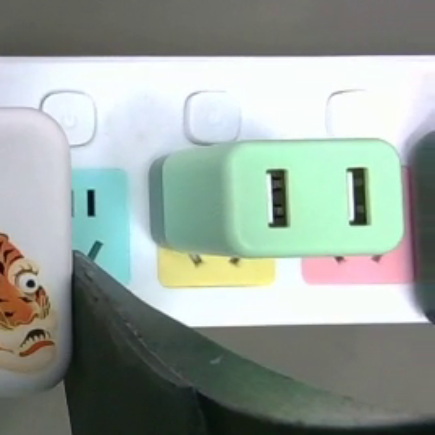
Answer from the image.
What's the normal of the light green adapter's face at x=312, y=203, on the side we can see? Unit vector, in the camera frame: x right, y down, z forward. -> [0.48, 0.01, -0.88]
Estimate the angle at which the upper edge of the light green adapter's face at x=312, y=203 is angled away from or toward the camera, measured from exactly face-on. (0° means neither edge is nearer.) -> 1° away from the camera.
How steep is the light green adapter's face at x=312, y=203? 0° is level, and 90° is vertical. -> 4°.
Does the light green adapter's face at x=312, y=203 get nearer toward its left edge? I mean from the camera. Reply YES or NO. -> YES
